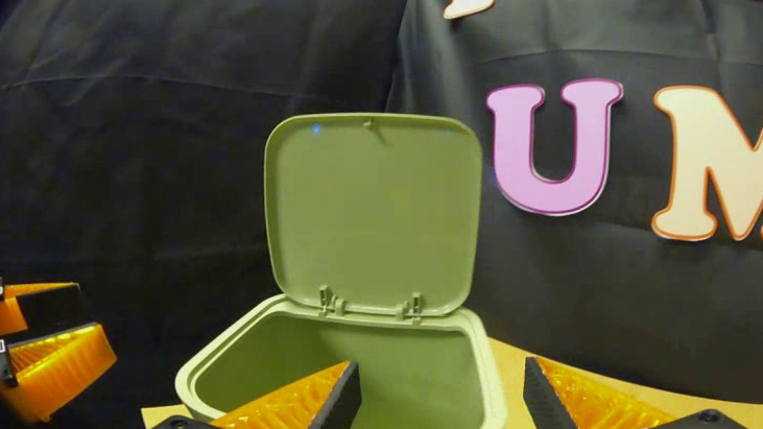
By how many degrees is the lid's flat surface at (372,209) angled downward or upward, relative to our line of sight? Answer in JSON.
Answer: {"direction": "down", "degrees": 10}
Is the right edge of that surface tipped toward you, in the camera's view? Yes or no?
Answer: Yes
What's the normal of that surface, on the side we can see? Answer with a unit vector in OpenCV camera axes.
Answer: (-0.20, 0.18, -0.96)
